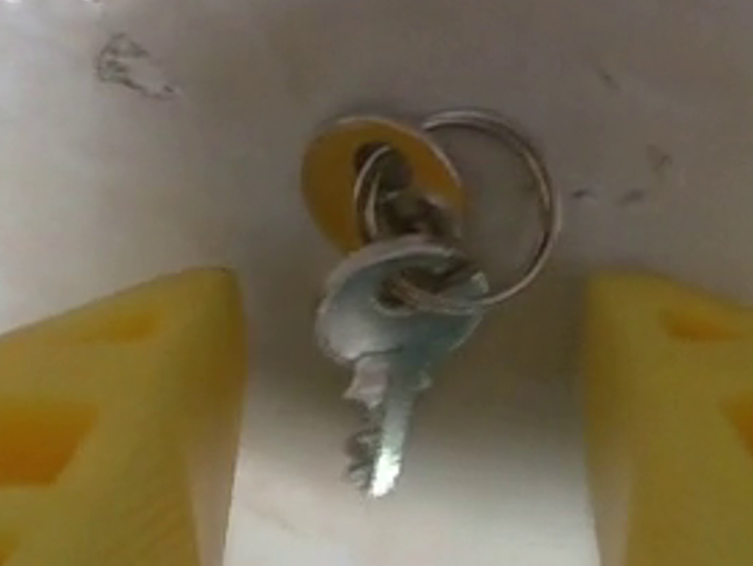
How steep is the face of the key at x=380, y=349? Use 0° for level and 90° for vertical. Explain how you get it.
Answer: Normal (right, down, forward): (-0.08, 0.64, -0.76)
Up: (-0.12, 0.57, -0.81)
Result: 6°
